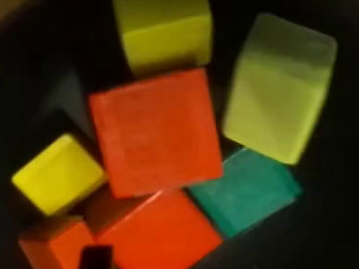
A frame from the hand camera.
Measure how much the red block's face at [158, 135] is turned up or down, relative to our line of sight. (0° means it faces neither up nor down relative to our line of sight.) down by 16°
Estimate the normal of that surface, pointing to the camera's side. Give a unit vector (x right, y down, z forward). x=0.16, y=0.28, z=-0.95
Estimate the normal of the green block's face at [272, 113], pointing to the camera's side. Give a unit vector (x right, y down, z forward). x=-0.45, y=0.44, z=-0.78
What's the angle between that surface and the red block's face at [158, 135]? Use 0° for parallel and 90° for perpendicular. 38°
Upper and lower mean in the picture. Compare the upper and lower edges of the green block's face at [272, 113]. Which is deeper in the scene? the lower edge
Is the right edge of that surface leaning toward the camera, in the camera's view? yes
